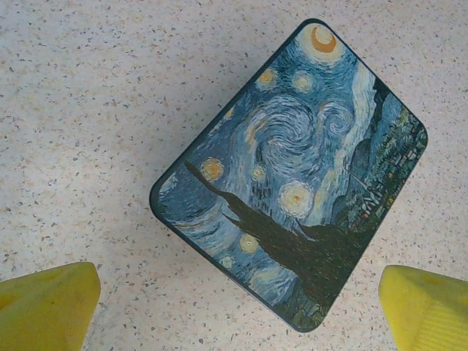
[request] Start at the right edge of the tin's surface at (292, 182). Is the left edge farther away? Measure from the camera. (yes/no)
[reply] No.
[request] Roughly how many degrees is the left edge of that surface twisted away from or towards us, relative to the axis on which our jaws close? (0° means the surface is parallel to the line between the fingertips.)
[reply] Towards us by 17°.
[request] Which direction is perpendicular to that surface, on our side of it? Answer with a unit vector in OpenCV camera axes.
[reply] [0.27, -0.12, -0.95]
